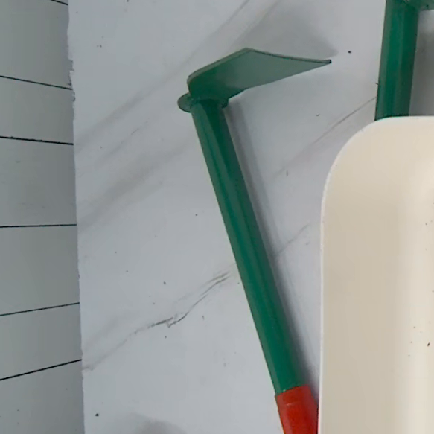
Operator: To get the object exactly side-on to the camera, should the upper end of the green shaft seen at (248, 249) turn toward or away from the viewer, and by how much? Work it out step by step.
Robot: Ends: upper (203, 98); lower (290, 389)
Axis, lower to upper (right, down, forward): x=-0.23, y=-0.93, z=0.30
Result: Turn it 15 deg toward the viewer
